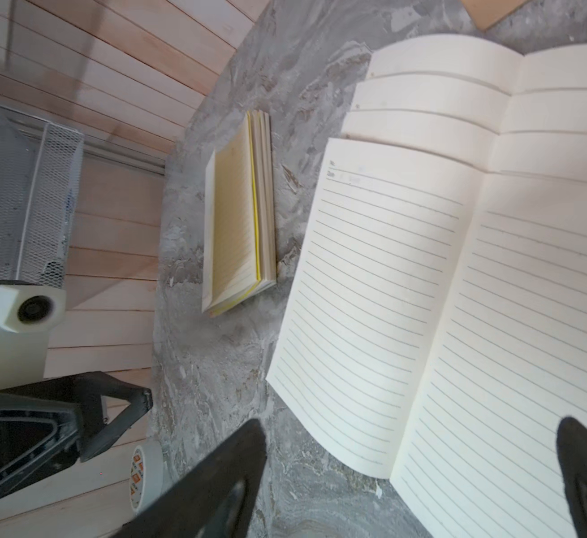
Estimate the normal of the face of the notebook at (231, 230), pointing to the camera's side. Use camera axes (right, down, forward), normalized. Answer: [-0.83, -0.13, -0.54]
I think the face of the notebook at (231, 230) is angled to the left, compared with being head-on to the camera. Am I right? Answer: Yep
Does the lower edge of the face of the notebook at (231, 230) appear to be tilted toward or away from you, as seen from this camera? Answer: Toward
